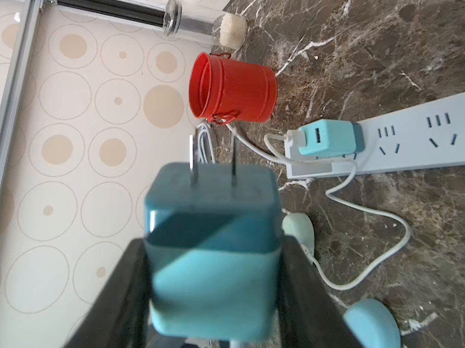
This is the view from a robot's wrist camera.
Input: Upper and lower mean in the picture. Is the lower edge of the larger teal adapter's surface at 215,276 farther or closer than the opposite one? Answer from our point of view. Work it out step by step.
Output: Normal (right, down, forward): [-0.03, 0.48, -0.88]
Result: Farther
